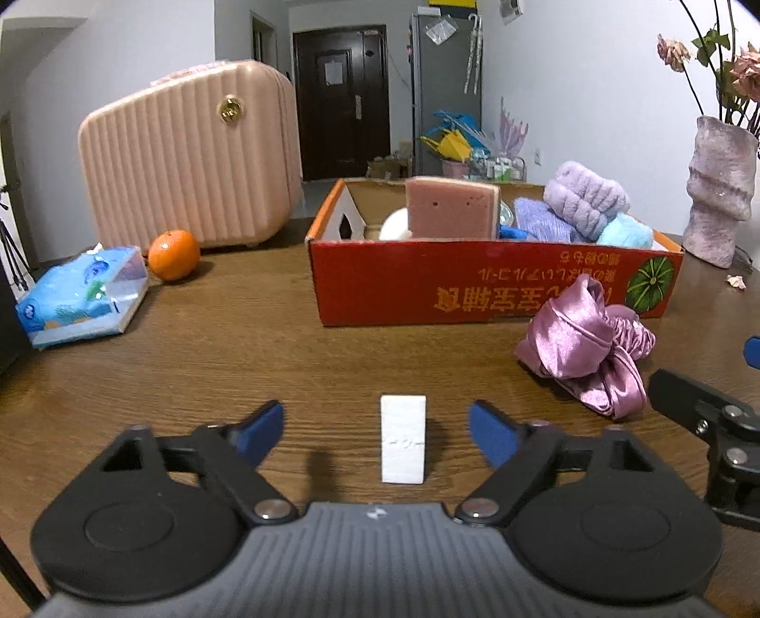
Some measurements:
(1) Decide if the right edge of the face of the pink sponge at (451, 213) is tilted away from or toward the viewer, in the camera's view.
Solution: Toward
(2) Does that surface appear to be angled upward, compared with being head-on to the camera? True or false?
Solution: False
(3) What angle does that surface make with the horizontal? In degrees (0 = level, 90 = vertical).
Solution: 84°
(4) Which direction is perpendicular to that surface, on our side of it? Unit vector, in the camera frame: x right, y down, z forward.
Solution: (-0.59, 0.35, -0.73)
